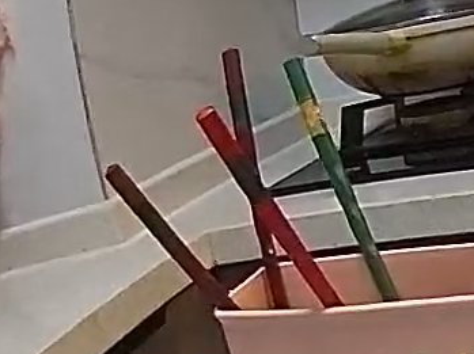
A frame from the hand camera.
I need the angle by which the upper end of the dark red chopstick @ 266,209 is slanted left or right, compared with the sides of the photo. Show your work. Ends: upper 200,109; lower 335,308
Result: 34 degrees left
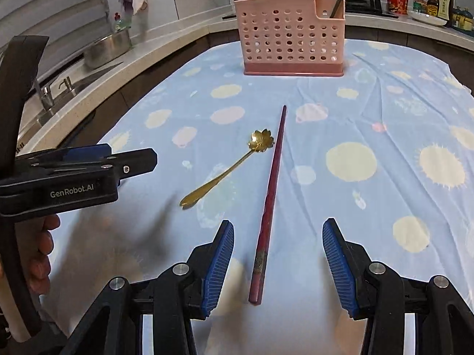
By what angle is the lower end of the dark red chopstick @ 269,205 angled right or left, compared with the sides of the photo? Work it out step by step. Ends: lower 253,304; upper 285,105
Result: 9 degrees left
